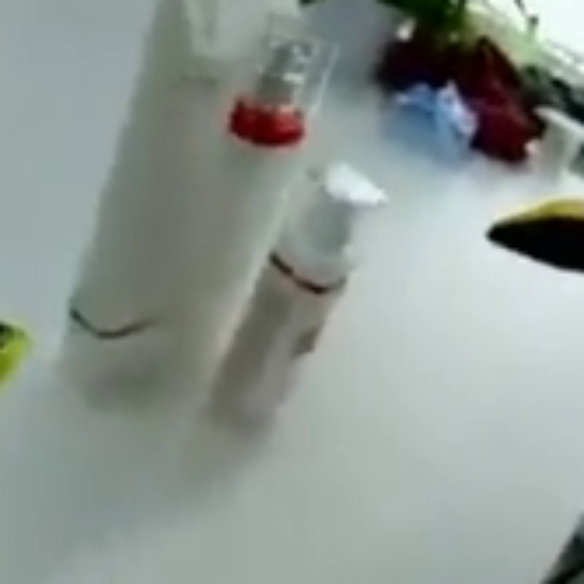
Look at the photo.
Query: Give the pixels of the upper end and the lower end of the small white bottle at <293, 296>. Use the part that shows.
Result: <352, 170> and <231, 422>
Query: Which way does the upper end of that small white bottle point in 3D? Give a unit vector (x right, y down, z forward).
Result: (0.40, -0.81, -0.42)
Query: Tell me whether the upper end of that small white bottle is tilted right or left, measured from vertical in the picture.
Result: right
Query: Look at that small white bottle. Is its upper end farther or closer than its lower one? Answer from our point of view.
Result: closer
